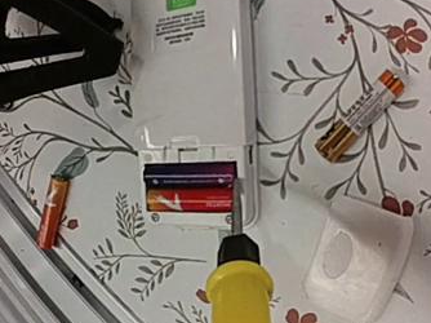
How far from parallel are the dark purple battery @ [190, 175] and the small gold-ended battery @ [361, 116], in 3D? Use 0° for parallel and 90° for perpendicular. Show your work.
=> Ends: left [143, 177]; right [237, 173]
Axis, right to left (right, down, forward): (-0.93, 0.05, 0.37)
Other ends: upper [400, 76]; lower [321, 155]
Other axis, lower to upper: (0.64, -0.68, -0.36)
Result: 41°
